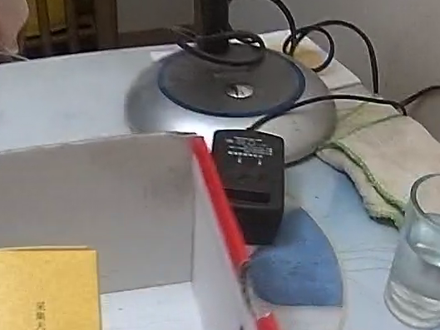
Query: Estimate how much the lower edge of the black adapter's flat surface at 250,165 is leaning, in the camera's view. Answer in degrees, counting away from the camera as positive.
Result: -53
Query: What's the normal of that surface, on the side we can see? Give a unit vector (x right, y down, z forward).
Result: x=0.06, y=-0.79, z=-0.61
